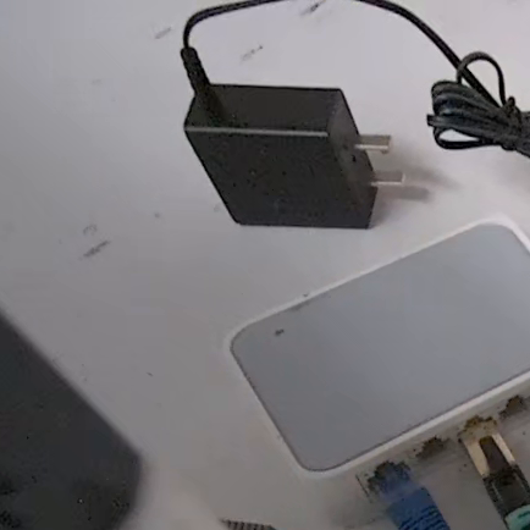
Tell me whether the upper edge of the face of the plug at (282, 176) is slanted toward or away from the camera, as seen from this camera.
toward
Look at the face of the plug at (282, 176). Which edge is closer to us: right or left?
right
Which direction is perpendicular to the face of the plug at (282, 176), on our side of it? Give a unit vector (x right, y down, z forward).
x=-0.26, y=0.68, z=-0.69
